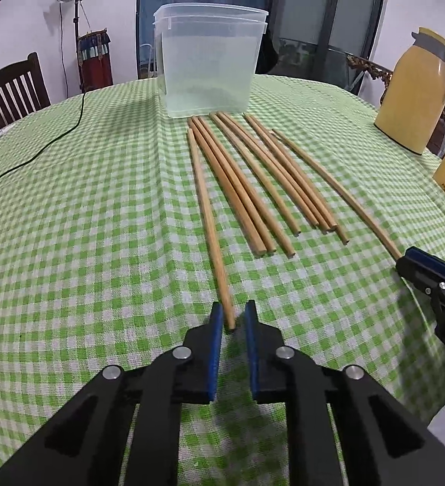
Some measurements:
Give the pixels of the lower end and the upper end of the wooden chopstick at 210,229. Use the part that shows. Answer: 232,329 and 189,128
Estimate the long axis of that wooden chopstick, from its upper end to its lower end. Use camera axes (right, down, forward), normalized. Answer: x=0.20, y=0.79, z=-0.58
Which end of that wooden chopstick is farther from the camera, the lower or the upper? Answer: upper
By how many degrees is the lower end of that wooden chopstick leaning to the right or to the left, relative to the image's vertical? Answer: 12° right
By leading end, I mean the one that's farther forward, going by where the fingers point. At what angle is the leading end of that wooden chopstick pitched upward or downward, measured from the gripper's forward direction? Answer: 41° up
